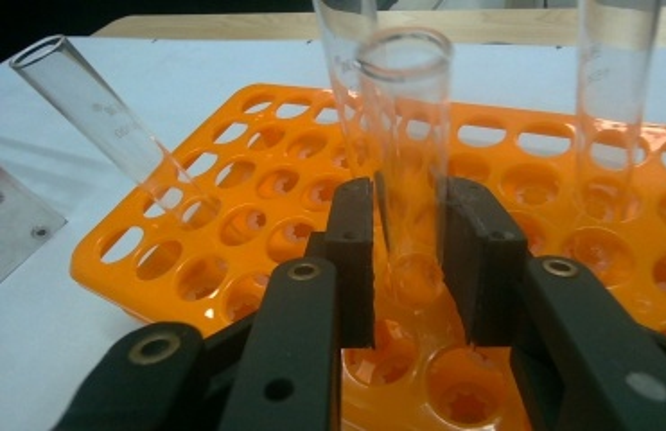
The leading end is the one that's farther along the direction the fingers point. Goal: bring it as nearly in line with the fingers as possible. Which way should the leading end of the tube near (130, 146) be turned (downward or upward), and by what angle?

Turn it 56° up

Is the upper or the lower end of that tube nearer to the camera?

Upper

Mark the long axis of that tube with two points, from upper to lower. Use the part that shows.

(32, 45) and (204, 224)

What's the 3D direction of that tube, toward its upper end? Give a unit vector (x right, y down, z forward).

(-0.30, -0.60, -0.74)

